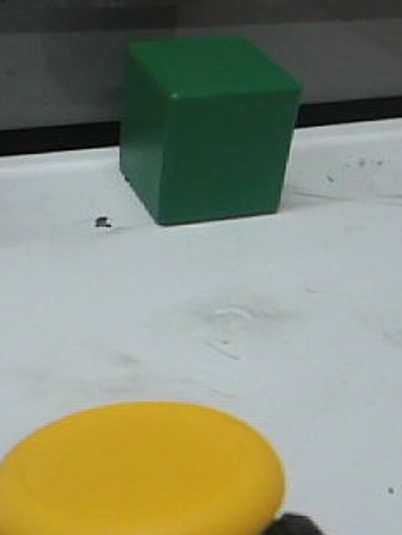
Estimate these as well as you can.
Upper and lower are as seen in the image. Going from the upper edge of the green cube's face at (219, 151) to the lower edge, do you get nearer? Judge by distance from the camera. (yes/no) No.
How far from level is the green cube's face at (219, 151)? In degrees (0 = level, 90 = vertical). 89 degrees.
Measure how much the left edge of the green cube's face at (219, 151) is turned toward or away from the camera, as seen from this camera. Toward by 22 degrees.
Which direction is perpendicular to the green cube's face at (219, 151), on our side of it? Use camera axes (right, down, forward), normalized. x=0.32, y=0.51, z=-0.79
